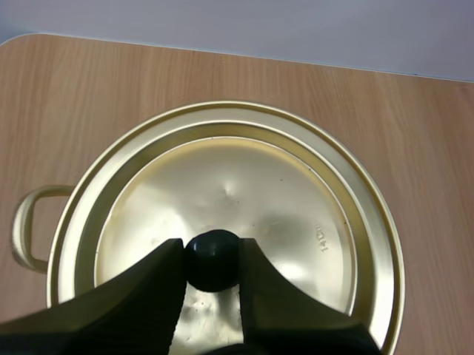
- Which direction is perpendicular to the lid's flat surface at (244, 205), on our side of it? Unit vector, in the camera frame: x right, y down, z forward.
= [-0.05, -0.17, -0.98]
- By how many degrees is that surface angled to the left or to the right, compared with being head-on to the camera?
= 1° left
